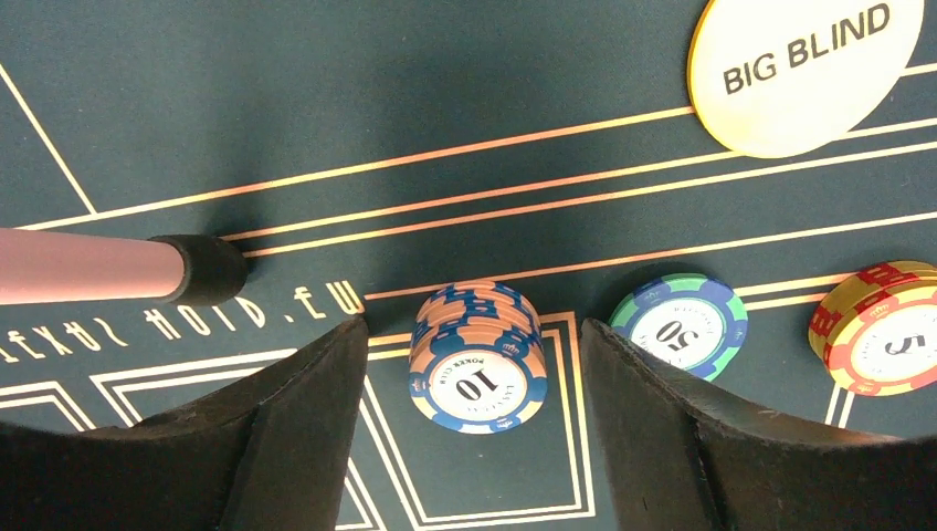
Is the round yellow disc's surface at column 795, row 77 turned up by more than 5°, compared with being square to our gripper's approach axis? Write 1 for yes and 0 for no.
1
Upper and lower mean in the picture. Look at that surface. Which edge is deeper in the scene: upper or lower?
lower
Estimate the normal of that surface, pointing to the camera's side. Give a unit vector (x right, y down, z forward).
x=-0.04, y=0.51, z=-0.86
